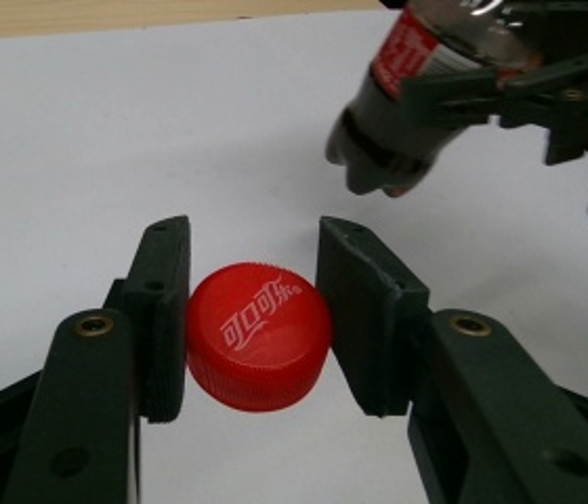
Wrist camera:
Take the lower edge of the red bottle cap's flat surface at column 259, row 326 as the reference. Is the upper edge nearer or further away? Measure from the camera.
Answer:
further away
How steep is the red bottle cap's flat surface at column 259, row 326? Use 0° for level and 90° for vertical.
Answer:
10°
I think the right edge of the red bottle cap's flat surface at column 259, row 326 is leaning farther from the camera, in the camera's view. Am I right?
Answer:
yes
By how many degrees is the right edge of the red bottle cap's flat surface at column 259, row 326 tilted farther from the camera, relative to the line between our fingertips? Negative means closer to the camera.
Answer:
4
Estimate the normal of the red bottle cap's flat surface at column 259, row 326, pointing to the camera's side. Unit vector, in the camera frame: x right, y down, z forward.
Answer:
(0.20, -0.56, -0.81)
